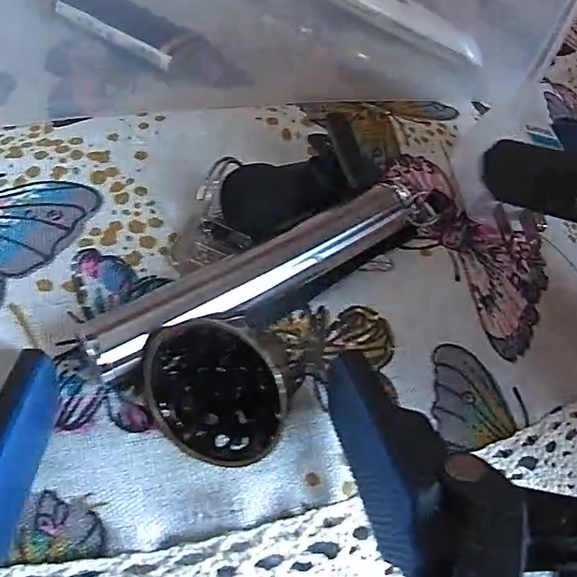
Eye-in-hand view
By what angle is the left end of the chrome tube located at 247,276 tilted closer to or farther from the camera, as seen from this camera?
Closer by 27°
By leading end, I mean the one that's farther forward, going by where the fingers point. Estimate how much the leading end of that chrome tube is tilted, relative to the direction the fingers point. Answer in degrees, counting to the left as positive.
-64
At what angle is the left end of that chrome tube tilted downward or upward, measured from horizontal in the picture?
Down by 24°
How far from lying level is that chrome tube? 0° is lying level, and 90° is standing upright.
4°
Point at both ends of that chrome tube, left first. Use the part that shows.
80,348 and 413,200
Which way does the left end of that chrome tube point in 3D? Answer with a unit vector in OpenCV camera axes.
(-0.80, 0.38, -0.45)
